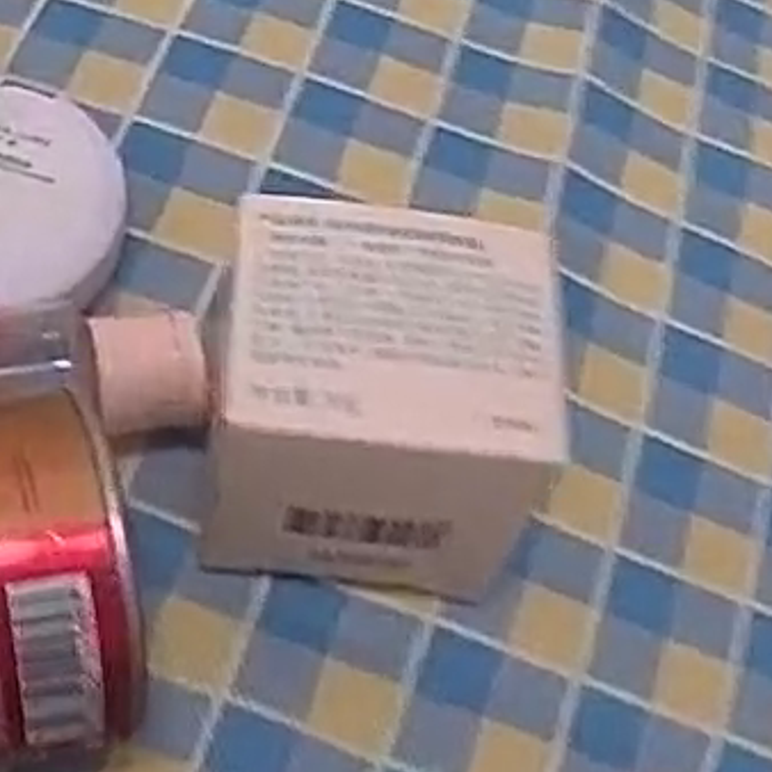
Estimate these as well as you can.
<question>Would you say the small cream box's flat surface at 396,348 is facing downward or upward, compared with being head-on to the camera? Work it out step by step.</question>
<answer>Normal (right, down, forward): (0.19, -0.48, -0.86)
Result: up</answer>
